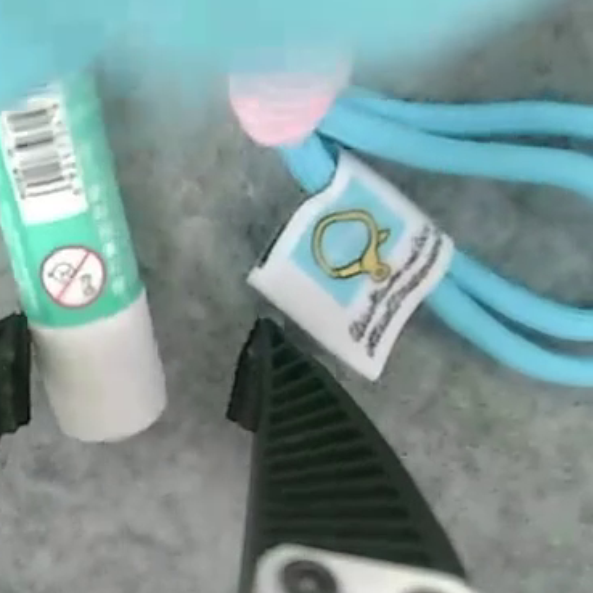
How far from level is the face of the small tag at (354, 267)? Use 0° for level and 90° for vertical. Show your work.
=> Normal (right, down, forward): [0.32, 0.34, -0.88]
Up: [0.30, 0.39, -0.87]
Result: 3 degrees
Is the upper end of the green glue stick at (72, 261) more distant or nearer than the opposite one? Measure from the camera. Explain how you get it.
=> Ends: upper (32, 86); lower (113, 441)
Axis, lower to upper (right, down, forward): [-0.12, -0.92, -0.38]
Result: nearer
